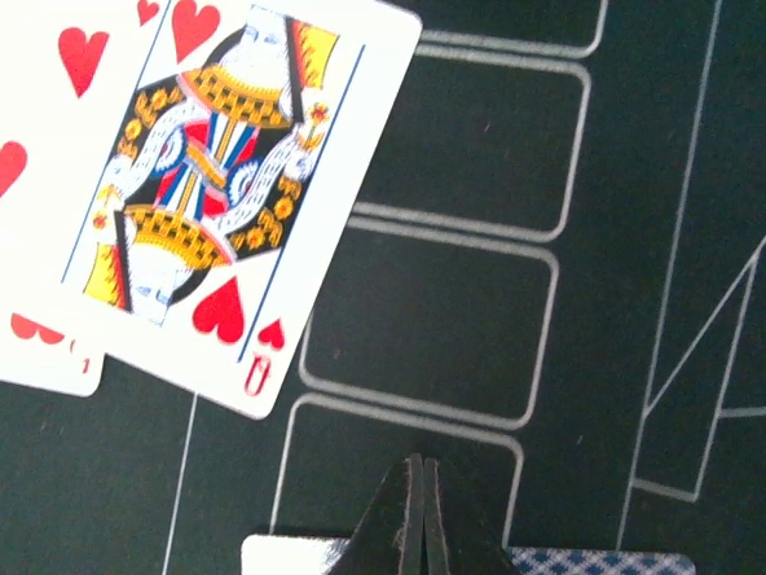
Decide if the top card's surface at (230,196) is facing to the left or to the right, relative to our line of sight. To the left
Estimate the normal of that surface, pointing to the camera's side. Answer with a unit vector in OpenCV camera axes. x=-0.16, y=-0.06, z=-0.99
